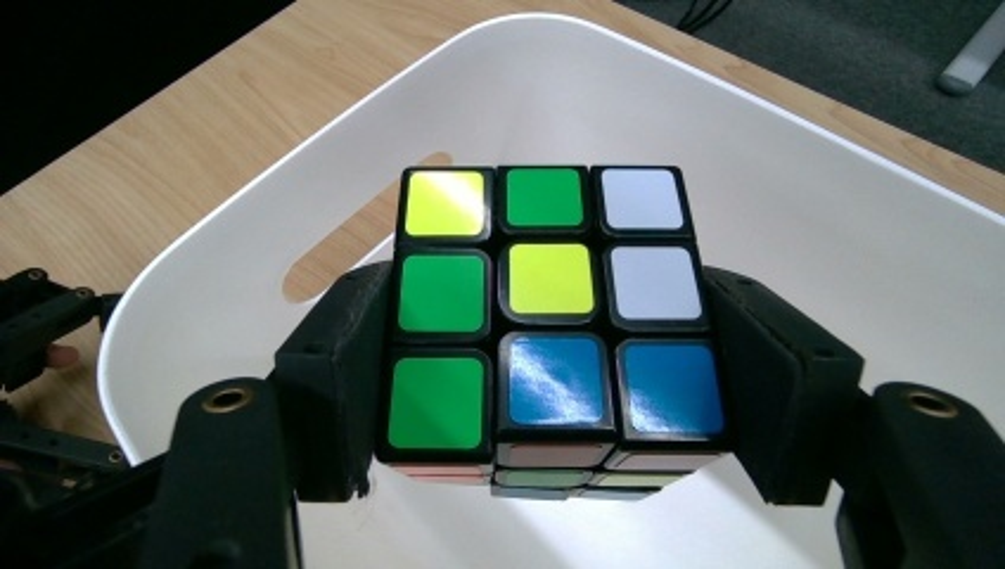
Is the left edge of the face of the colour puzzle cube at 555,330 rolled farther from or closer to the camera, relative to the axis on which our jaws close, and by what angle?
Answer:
2 degrees farther
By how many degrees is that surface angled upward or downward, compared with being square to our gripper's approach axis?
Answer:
45 degrees up
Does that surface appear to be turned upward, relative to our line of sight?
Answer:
Yes
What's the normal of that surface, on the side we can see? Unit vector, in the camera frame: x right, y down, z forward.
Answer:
(-0.02, -0.46, -0.89)
